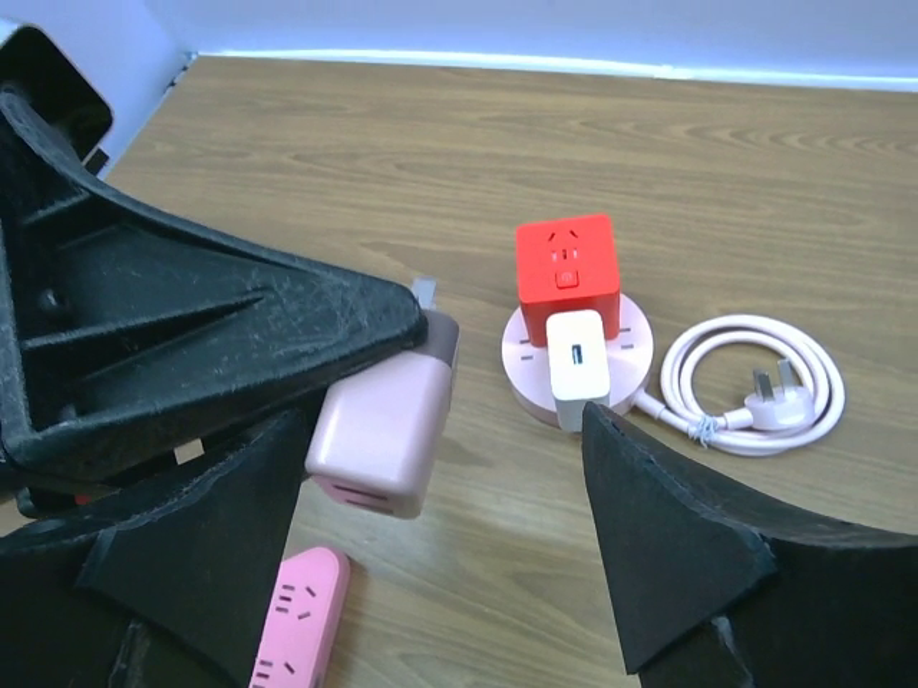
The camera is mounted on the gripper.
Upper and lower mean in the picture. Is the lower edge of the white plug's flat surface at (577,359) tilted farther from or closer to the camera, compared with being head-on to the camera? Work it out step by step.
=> Normal (right, down, forward): [-0.22, -0.45, -0.87]
Result: Closer to the camera
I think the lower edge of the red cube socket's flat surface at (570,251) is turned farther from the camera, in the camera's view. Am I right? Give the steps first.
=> Normal (right, down, forward): [-0.24, -0.46, -0.86]
Result: No
